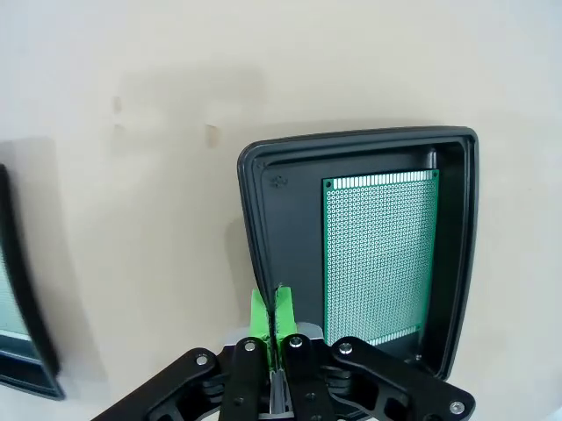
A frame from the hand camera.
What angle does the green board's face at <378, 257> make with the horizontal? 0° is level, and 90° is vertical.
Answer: 7 deg
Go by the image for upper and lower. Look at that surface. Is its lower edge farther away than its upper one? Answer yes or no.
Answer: Yes
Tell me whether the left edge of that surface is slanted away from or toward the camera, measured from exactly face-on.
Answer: Toward
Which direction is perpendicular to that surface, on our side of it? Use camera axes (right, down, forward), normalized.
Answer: x=0.21, y=0.23, z=-0.95
